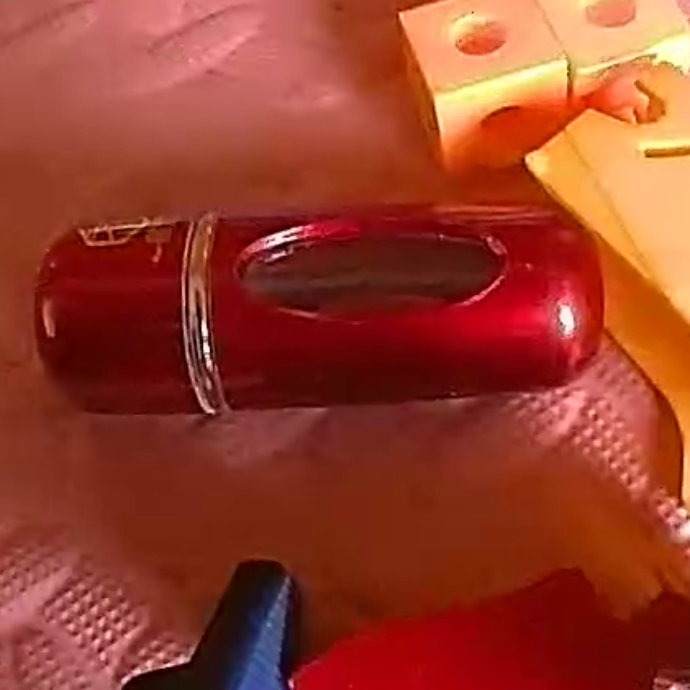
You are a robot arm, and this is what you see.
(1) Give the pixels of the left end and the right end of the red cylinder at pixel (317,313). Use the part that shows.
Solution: (34,323) and (601,303)
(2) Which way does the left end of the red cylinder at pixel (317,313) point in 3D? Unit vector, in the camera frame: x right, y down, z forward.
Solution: (-1.00, 0.03, 0.07)
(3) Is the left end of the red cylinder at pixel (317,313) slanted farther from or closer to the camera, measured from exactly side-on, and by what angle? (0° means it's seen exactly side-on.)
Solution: 6 degrees farther
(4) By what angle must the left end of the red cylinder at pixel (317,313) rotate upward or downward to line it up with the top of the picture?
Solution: turn it 2 degrees up
